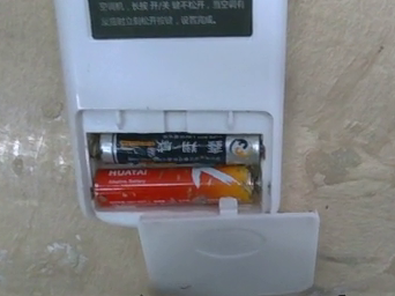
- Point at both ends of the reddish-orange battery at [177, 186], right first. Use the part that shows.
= [258, 180] and [92, 192]
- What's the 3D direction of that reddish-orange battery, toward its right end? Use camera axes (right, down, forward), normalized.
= (0.99, -0.08, -0.11)
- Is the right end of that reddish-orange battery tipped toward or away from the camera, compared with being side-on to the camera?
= Toward the camera
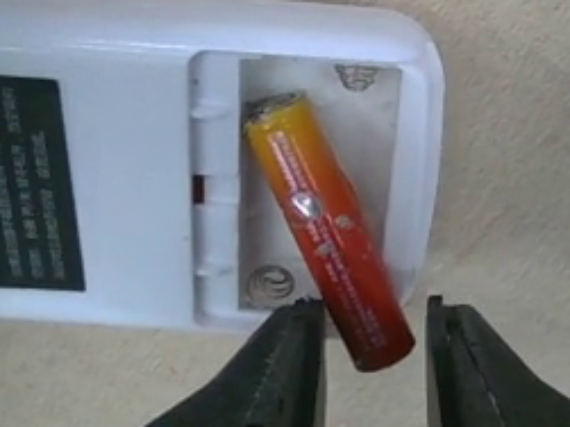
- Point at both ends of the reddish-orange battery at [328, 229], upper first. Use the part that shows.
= [267, 96] and [391, 364]
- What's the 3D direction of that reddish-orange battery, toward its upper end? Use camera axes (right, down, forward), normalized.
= (-0.42, -0.88, -0.21)
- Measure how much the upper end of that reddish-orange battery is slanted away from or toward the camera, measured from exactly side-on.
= 14 degrees toward the camera
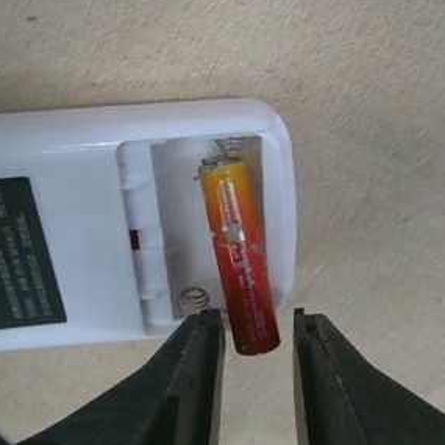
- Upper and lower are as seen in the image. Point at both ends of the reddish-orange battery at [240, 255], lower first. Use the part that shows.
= [259, 354] and [222, 158]
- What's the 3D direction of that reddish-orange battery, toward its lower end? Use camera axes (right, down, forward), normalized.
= (0.18, 0.94, 0.28)
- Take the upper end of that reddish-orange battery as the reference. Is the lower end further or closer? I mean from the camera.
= Further
